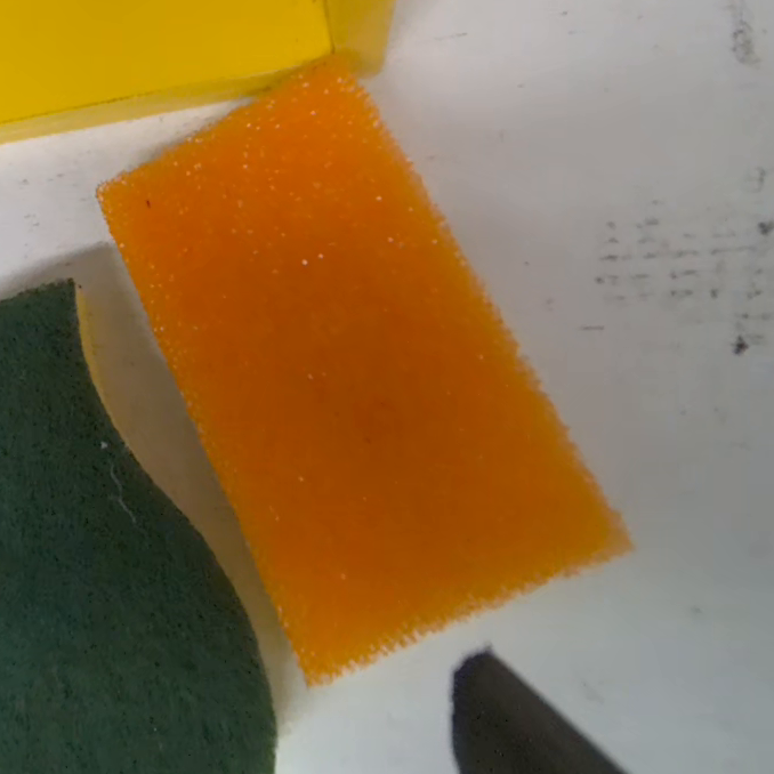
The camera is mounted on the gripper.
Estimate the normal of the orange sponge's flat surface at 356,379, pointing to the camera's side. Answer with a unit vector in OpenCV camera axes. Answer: x=0.08, y=-0.07, z=-0.99
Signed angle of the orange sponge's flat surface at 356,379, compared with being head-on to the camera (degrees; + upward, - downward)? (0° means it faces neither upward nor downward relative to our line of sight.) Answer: 4
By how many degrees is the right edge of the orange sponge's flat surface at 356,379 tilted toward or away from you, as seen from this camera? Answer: 2 degrees away from me.
